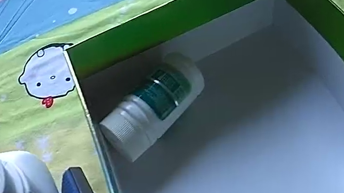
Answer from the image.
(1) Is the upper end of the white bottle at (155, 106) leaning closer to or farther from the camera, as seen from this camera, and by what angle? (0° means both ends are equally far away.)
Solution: Farther from the camera by 19°
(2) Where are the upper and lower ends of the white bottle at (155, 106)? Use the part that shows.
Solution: (195, 65) and (113, 146)
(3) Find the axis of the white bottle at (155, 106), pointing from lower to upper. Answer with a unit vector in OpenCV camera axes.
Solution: [0.66, -0.65, 0.37]
